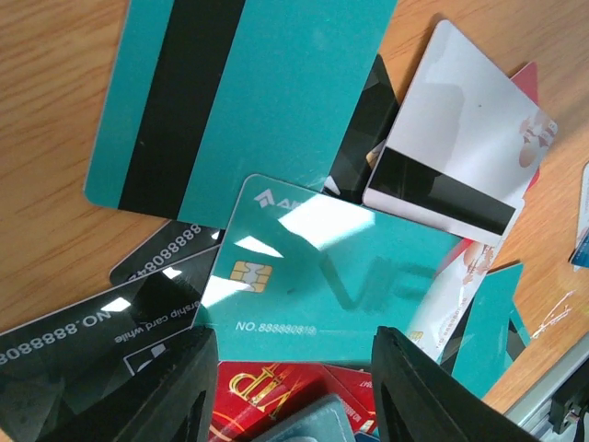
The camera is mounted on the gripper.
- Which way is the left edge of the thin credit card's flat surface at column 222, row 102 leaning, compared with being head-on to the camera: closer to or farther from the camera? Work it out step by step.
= Normal (right, down, forward): (0.48, 0.37, -0.79)
Result: closer
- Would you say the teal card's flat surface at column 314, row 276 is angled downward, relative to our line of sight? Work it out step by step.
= Normal (right, down, forward): (0.48, 0.37, -0.80)
Result: yes
